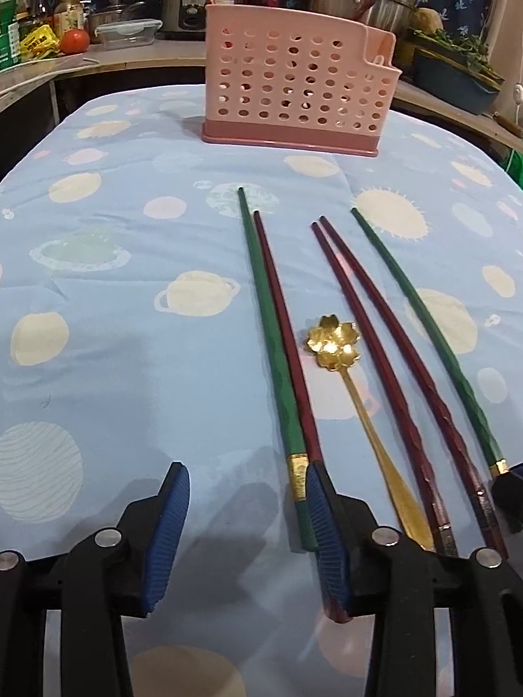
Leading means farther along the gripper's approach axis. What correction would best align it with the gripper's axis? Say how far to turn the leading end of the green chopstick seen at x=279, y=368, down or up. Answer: turn it down by 45°
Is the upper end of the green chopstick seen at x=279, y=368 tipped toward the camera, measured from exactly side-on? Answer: no
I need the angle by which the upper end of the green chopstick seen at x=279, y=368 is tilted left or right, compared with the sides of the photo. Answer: left by 11°
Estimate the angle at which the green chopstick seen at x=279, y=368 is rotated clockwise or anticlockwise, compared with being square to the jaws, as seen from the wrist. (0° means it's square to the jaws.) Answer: anticlockwise by 9°
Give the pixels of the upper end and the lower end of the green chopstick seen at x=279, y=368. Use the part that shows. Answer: x=241, y=187 and x=311, y=551
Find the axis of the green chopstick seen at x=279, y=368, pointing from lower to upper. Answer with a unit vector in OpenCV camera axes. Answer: [-0.14, -0.83, 0.55]
